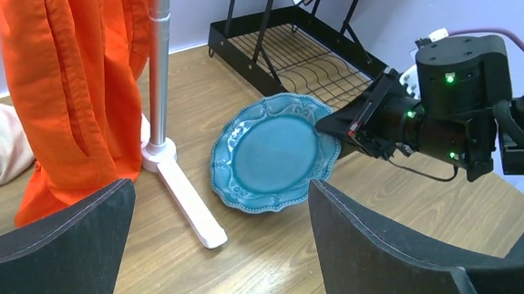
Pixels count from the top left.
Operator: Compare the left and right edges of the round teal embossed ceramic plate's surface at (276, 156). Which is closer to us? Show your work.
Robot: Normal (right, down, forward): (-0.36, -0.28, -0.89)
Result: The right edge.
